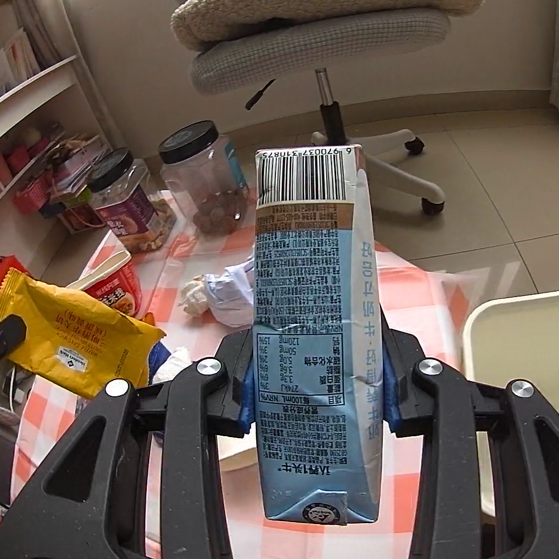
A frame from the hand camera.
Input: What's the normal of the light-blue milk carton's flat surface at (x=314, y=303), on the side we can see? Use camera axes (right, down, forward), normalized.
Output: x=-0.24, y=-0.08, z=-0.97
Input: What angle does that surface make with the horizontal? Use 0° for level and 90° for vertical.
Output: 33 deg
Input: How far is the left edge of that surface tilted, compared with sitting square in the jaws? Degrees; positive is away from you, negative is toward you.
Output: 7
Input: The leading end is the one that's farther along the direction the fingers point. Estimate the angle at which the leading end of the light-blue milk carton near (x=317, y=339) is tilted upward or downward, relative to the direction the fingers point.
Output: 61 deg upward
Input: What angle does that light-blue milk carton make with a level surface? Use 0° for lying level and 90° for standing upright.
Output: 31 deg
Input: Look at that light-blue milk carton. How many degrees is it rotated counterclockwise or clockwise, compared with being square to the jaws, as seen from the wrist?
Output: 3 deg counterclockwise
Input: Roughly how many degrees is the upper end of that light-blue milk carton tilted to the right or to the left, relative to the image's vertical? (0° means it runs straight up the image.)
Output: 3 deg to the left
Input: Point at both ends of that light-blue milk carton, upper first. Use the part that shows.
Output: (x=309, y=147) and (x=327, y=526)
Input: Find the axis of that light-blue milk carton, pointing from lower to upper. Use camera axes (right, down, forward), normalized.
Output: x=-0.02, y=-0.99, z=0.10
